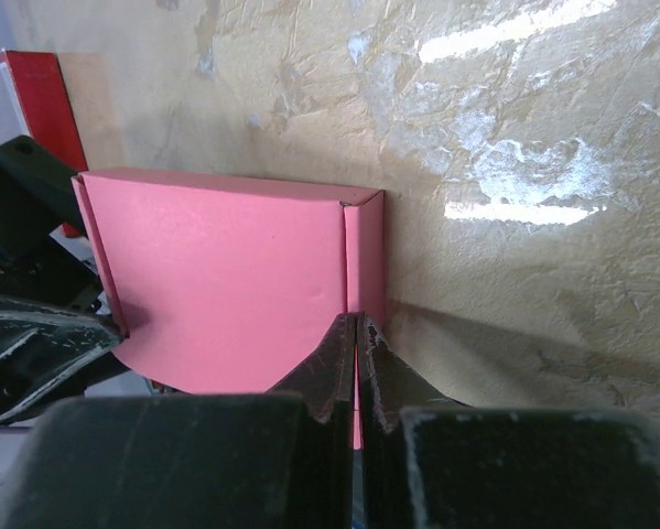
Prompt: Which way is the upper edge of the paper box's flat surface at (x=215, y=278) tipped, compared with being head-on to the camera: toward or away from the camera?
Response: toward

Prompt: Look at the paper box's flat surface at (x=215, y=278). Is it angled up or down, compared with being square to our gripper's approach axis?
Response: up

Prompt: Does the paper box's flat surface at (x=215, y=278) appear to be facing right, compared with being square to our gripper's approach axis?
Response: no

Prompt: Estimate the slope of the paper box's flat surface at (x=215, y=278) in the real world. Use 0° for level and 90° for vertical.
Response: 22 degrees

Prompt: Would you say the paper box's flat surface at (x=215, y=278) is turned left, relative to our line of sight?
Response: yes

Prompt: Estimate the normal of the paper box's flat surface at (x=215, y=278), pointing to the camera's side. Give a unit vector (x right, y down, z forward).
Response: [-0.47, 0.38, -0.80]

